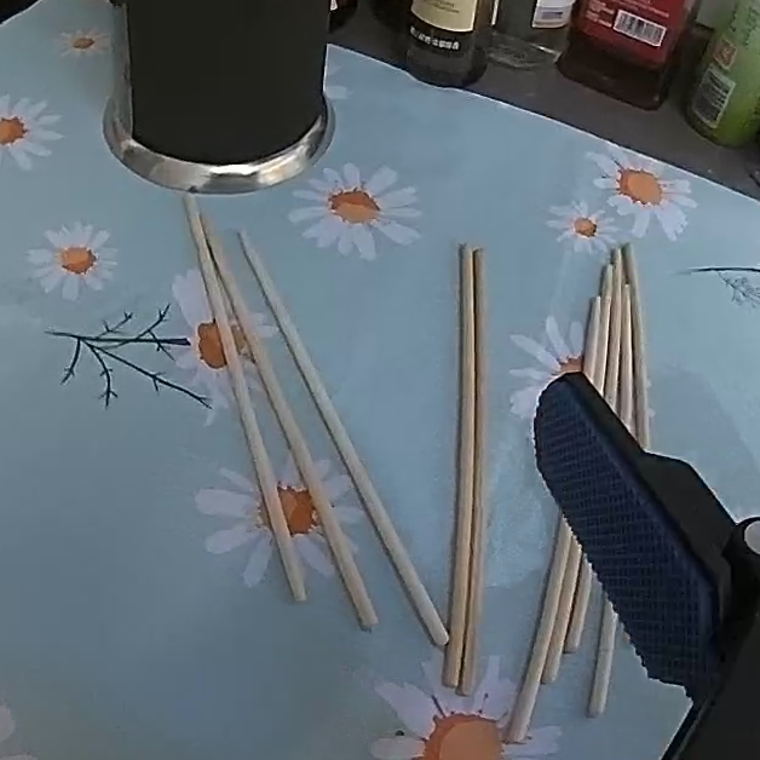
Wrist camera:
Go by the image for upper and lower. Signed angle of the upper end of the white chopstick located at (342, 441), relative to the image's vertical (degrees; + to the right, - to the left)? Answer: -26
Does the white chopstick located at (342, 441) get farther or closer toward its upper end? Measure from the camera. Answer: Farther
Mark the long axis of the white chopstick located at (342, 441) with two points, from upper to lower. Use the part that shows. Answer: (241, 232) and (443, 646)
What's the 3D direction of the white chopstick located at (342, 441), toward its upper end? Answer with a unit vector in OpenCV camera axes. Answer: [-0.44, -0.80, 0.42]
